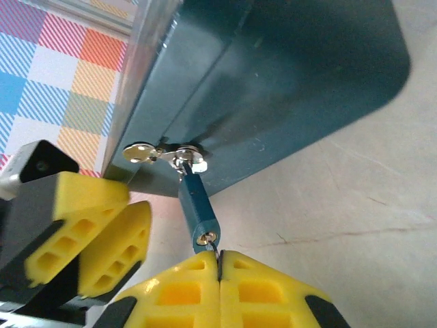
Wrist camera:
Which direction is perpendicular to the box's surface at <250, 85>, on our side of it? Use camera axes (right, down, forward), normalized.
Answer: x=0.02, y=0.93, z=-0.38
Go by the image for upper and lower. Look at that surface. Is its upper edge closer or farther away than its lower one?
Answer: closer
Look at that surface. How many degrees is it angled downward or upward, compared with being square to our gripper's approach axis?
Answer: 42° downward
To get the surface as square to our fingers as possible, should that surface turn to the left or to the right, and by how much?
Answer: turn it 1° to the left
